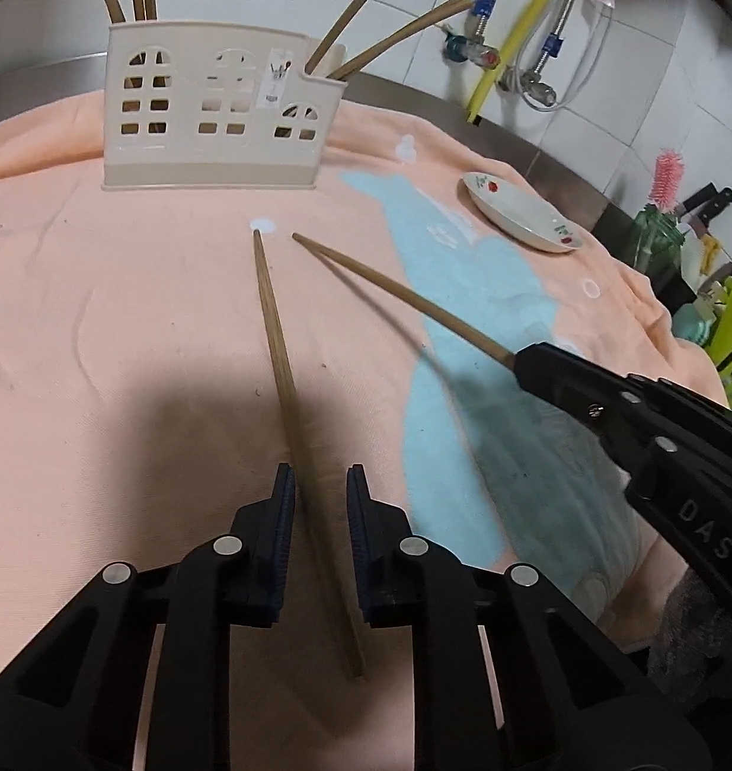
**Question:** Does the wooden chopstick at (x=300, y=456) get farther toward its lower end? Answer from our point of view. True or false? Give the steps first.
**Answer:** Ends: lower (x=356, y=677); upper (x=254, y=230)
Axis, upper to lower (right, down, forward): x=0.29, y=0.82, z=-0.50
Result: False

